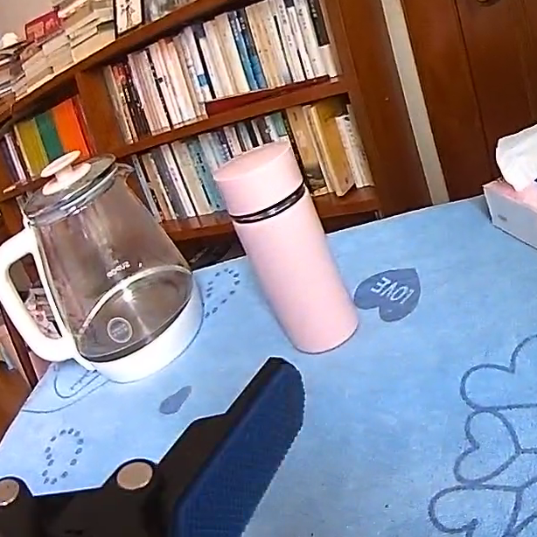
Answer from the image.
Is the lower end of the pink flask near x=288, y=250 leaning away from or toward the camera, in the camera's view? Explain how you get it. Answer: Ends: lower x=328, y=350; upper x=253, y=149
Axis, upper to lower (right, down, forward): [0.35, 0.84, 0.42]
Result: away from the camera
